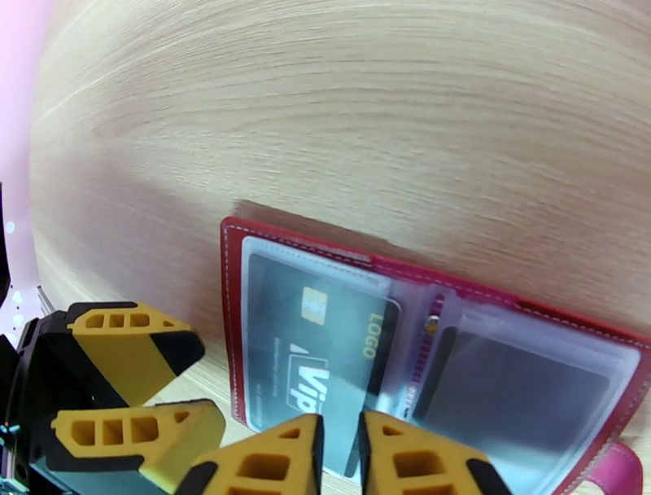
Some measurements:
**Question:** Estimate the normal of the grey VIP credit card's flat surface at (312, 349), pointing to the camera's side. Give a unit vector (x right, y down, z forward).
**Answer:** (-0.50, 0.22, -0.84)

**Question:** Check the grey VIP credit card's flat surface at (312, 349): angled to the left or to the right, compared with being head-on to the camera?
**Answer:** Left

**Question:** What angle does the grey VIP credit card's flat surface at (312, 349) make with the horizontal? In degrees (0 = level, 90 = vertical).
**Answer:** 0°

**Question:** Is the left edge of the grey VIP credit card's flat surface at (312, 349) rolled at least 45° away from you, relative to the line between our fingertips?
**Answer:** No

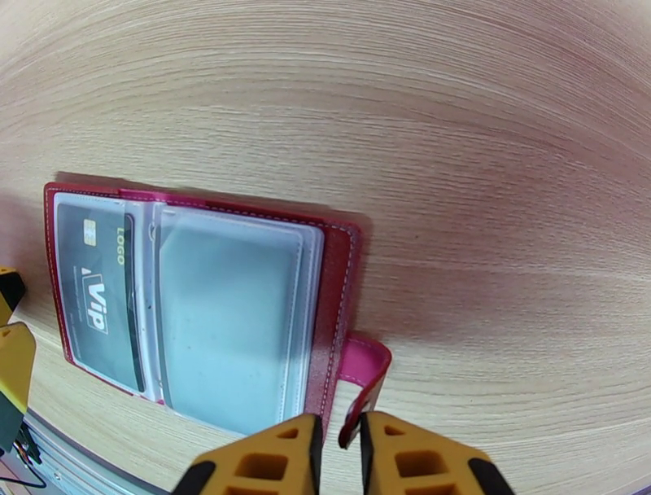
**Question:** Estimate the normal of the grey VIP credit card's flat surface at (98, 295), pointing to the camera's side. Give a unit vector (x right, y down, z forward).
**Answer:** (-0.13, 0.22, -0.97)

